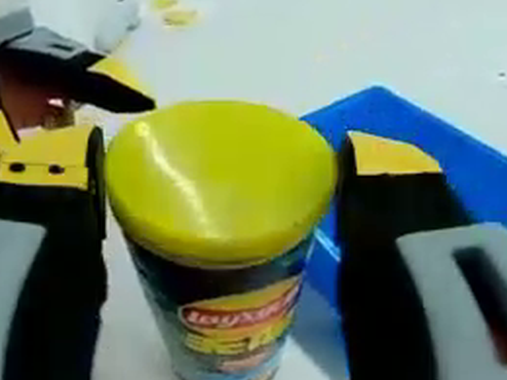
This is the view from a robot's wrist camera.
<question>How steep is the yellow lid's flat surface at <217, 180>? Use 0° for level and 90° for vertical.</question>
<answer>8°</answer>
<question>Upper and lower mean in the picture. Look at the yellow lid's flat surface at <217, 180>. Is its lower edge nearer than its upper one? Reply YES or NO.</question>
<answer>YES</answer>
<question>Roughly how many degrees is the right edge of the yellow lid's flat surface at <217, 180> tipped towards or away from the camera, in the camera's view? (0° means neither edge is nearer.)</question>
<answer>0°</answer>
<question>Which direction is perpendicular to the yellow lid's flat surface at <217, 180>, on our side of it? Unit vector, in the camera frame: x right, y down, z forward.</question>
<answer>(0.05, -0.56, -0.83)</answer>
